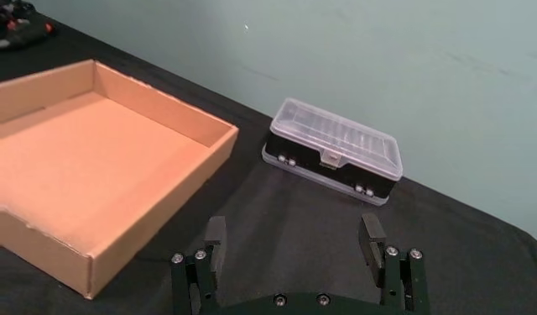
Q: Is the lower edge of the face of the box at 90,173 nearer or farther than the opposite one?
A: nearer
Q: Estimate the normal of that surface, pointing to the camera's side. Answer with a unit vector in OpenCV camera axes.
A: (0.29, -0.78, -0.55)
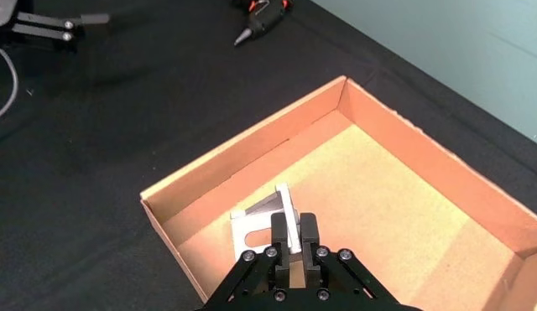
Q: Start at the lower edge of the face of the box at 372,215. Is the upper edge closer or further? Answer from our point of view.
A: further
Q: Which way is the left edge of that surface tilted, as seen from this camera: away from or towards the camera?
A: towards
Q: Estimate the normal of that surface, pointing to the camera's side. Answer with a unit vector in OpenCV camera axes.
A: (0.10, -0.57, -0.82)
